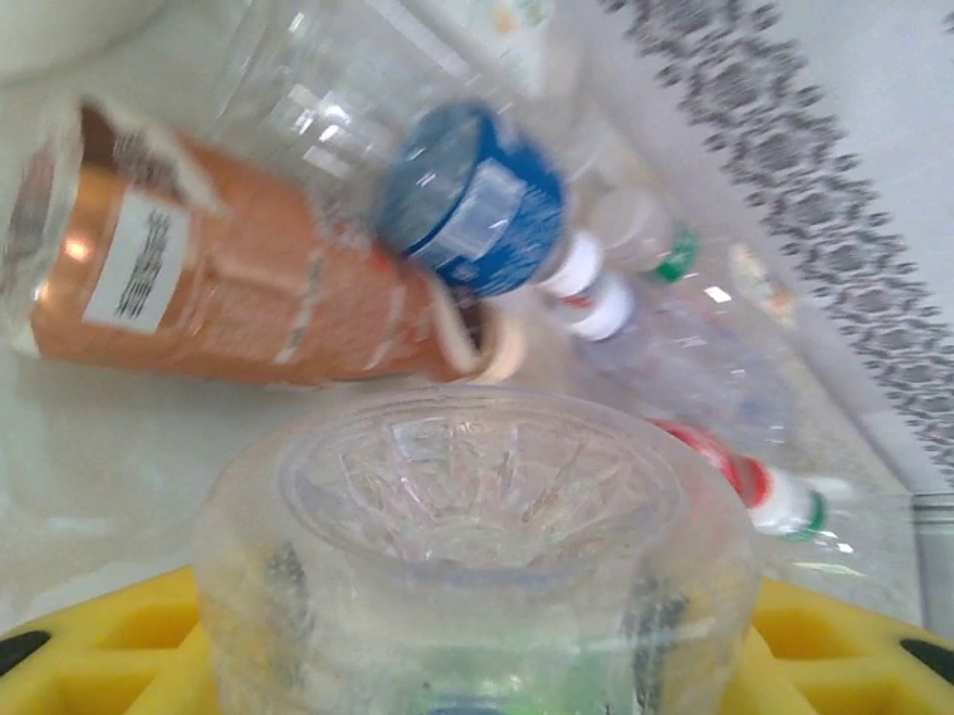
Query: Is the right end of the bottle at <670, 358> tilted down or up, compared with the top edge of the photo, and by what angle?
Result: 35 degrees down
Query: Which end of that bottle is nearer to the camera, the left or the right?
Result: Left
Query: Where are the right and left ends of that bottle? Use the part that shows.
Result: <788, 441> and <564, 284>
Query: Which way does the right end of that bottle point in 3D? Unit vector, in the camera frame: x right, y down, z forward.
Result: [0.68, 0.32, 0.66]
